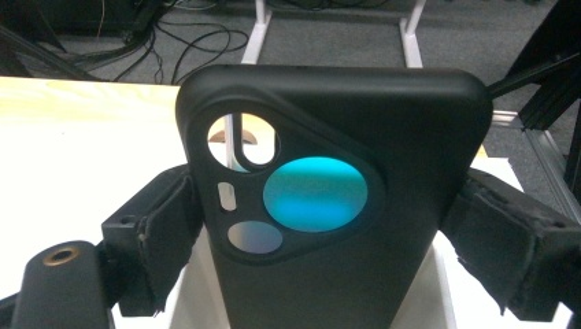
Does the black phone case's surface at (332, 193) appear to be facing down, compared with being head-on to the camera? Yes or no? yes
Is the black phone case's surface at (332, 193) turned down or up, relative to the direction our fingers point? down
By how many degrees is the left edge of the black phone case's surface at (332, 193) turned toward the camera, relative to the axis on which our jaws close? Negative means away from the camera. -1
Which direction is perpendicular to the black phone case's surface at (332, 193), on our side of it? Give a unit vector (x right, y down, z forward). (-0.01, 0.52, -0.85)
